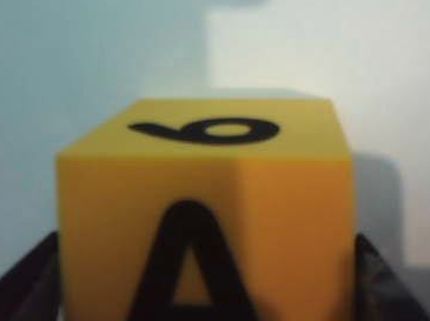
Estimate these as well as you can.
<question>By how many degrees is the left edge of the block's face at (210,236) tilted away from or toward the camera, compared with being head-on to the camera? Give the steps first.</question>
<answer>Normal (right, down, forward): [-0.11, 0.28, -0.95]
Result: Away by 7 degrees.</answer>
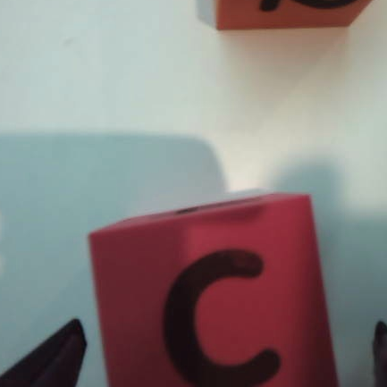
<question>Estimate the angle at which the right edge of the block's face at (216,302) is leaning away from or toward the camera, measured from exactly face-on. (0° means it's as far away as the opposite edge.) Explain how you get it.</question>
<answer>Normal (right, down, forward): [0.00, 0.01, -1.00]
Result: Away by 3 degrees.</answer>
